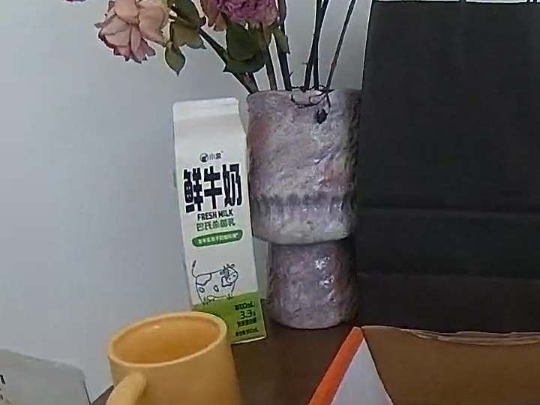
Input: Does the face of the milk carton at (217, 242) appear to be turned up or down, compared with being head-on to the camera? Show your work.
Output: Normal (right, down, forward): [0.23, 0.13, -0.97]
Result: down
